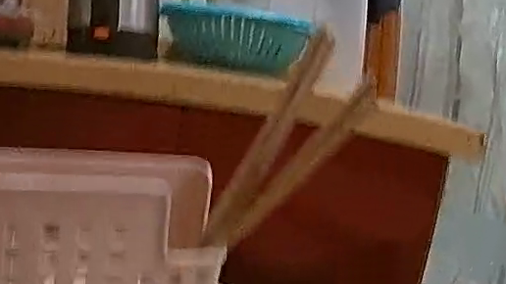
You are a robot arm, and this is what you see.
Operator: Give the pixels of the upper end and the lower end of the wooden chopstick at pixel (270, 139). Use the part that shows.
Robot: (327, 30) and (206, 246)
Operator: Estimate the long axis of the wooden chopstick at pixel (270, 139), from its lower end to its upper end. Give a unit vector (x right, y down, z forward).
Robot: x=0.52, y=-0.86, z=0.01
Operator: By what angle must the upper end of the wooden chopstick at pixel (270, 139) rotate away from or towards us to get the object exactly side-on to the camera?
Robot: Turn it 2° towards us
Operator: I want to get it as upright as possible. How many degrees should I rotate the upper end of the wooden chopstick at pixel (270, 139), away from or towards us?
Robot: Turn it 9° towards us
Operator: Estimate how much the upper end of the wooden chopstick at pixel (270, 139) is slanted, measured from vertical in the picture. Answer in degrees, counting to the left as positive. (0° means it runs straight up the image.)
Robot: -29
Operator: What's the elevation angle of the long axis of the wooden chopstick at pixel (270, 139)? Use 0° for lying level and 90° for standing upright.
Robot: 66°
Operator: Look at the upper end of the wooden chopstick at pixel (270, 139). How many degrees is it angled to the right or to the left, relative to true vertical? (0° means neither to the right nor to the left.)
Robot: 22° right
